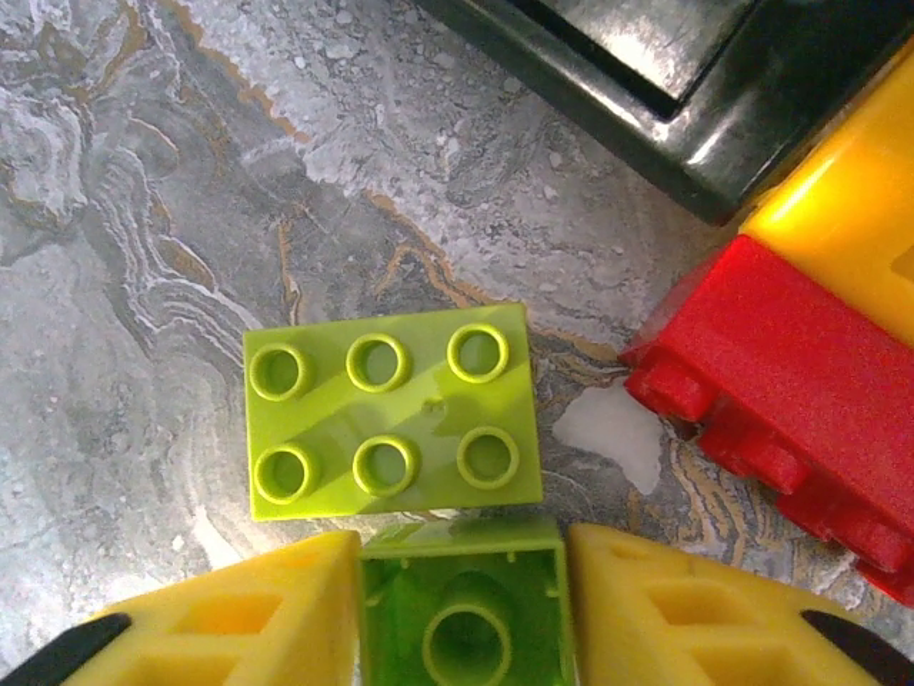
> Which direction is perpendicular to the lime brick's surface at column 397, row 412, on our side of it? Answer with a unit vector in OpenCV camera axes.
x=-0.12, y=-0.13, z=-0.98
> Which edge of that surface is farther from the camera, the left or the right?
left
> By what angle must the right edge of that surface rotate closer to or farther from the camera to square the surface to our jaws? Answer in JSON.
{"turn": "farther", "degrees": 6}
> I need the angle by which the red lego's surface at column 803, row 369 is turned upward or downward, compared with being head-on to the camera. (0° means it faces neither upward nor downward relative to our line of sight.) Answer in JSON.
{"direction": "up", "degrees": 3}
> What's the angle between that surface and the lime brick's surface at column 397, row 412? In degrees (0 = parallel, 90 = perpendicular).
3°
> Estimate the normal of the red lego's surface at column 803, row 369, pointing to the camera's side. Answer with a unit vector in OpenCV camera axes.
x=-0.12, y=-0.08, z=-0.99
